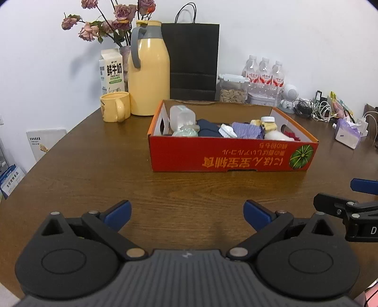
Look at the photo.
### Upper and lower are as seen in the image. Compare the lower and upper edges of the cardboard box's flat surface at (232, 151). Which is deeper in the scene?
The lower edge.

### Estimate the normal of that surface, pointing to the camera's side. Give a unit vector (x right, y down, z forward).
x=0.04, y=0.58, z=-0.82

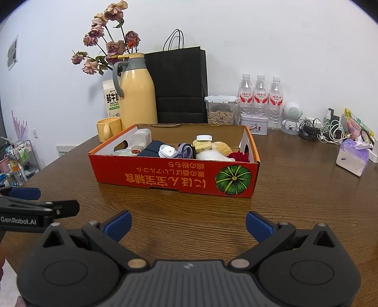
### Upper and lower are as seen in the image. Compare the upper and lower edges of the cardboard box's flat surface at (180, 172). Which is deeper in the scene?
The lower edge.

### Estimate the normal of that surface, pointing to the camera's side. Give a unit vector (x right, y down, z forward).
x=-0.20, y=0.45, z=-0.87

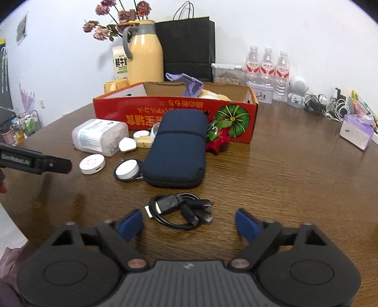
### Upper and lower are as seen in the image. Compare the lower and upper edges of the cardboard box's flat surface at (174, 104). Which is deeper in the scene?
The lower edge.

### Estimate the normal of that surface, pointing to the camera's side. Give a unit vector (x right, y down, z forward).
x=-0.26, y=0.53, z=-0.81

